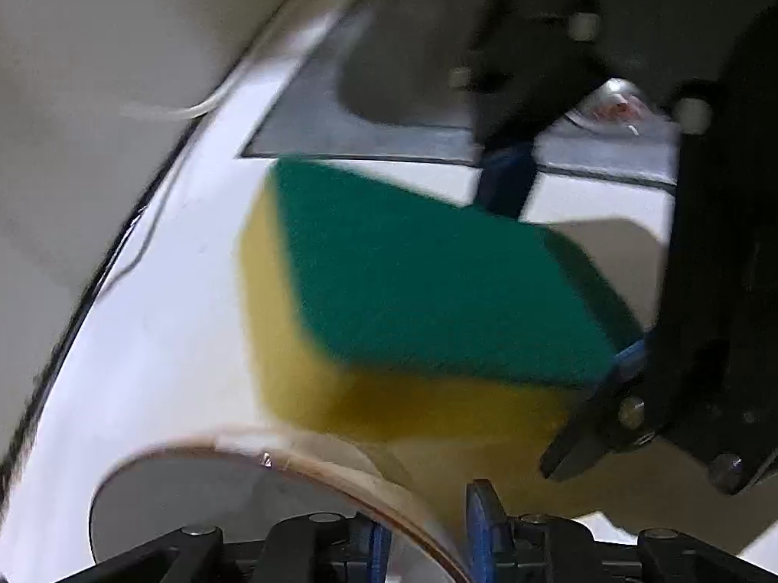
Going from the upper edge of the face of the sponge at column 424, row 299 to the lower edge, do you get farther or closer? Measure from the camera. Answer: Closer.
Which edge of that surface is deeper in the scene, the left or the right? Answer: The right edge.
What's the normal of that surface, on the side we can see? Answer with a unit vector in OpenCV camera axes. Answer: x=0.38, y=-0.67, z=-0.64
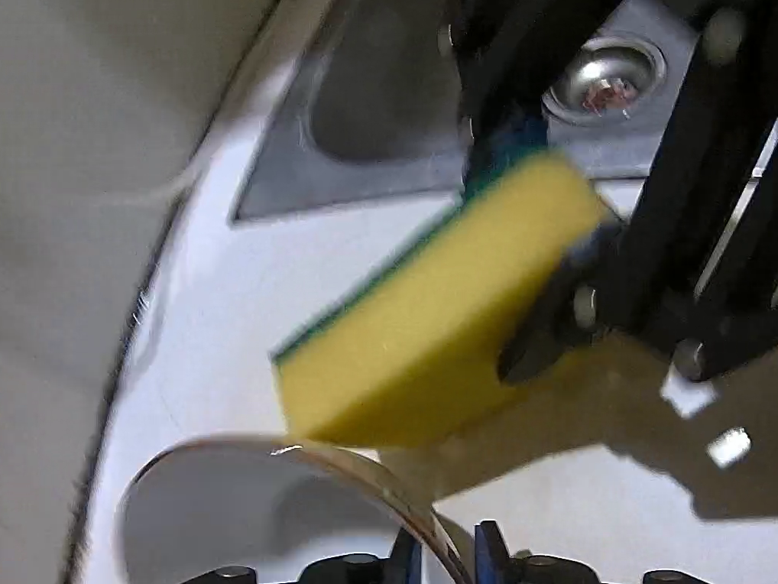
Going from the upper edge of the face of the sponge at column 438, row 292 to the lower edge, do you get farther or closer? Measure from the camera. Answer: Closer.
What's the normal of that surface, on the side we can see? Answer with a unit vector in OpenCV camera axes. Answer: x=-0.60, y=-0.17, z=-0.78
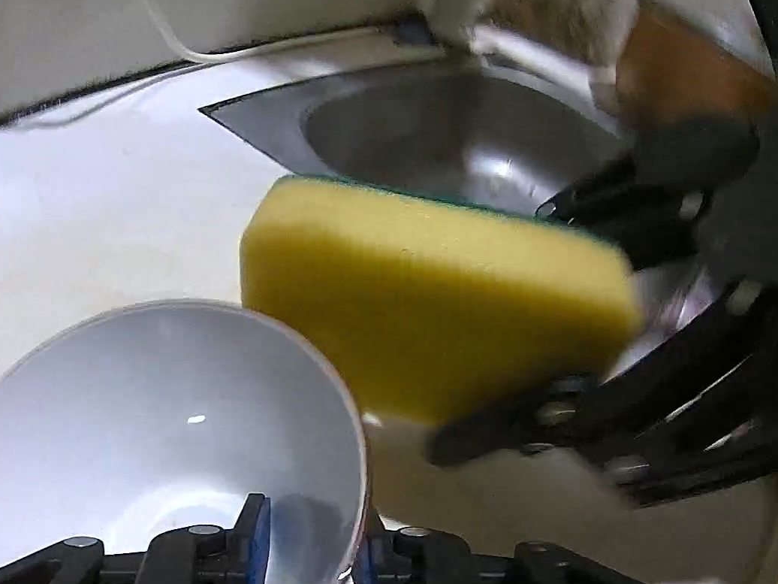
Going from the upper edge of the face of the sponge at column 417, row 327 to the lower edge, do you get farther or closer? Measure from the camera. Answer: Farther.
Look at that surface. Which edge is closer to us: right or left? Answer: The right edge.
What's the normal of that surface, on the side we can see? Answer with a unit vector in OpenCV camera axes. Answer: x=-0.21, y=0.61, z=-0.76
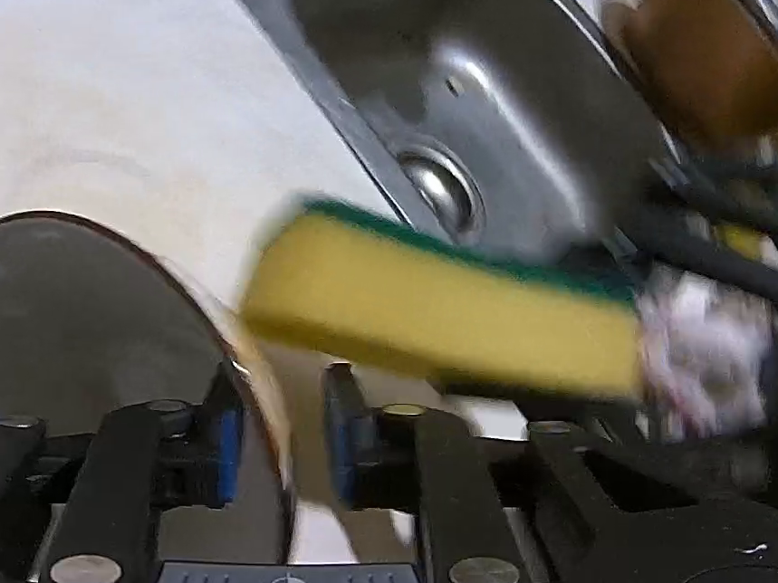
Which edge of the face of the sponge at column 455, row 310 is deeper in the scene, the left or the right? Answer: The right edge.
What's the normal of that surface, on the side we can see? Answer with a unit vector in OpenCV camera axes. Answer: x=0.39, y=-0.09, z=-0.92
